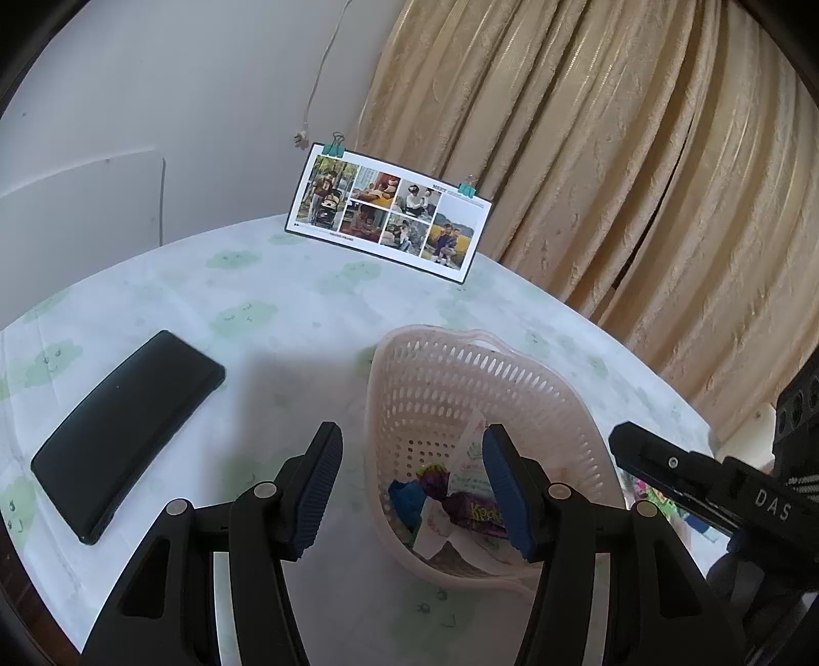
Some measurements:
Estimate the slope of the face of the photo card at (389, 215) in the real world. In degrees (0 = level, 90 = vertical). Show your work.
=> Normal (right, down, forward): [0.13, 0.32, -0.94]
Up: [0.35, -0.76, -0.55]
Result: 72°
